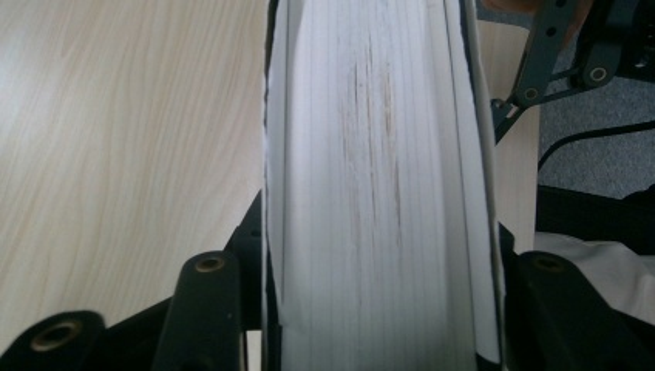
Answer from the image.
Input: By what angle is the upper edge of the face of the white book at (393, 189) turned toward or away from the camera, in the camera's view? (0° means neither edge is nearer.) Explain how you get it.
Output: Normal (right, down, forward): x=-0.02, y=-0.13, z=-0.99
Result: 7 degrees away from the camera.
